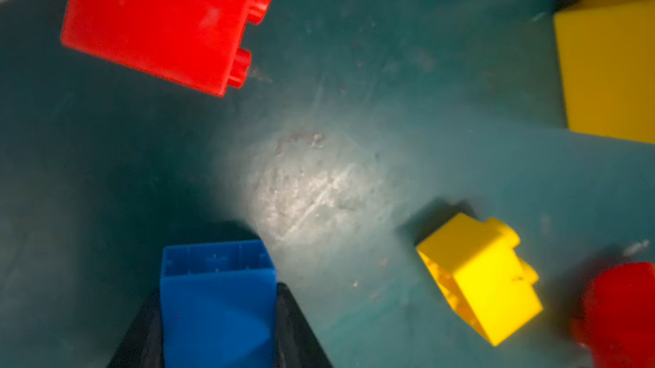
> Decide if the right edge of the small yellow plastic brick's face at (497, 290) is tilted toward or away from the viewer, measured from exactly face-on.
Away.
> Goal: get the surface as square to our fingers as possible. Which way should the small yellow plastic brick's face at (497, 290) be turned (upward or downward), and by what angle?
Turn it down by 19°.
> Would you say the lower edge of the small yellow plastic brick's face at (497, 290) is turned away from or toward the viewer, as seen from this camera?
Away.
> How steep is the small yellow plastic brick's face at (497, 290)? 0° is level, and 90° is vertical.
4°.
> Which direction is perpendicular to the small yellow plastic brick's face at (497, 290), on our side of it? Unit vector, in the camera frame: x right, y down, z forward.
x=0.40, y=0.32, z=-0.86
